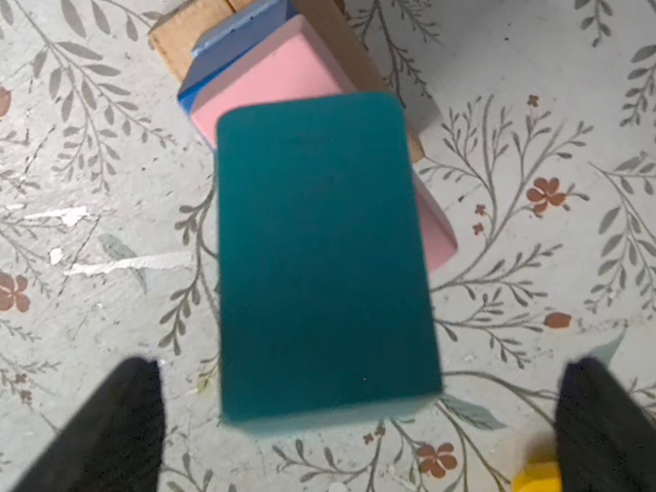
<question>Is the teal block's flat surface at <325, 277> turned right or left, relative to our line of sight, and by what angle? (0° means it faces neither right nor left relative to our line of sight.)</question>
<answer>1° left</answer>
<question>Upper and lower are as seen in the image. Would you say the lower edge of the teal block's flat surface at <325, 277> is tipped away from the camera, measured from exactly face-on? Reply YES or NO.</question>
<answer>NO</answer>
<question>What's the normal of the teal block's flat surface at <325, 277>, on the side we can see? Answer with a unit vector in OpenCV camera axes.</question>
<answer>(-0.02, -0.24, -0.97)</answer>
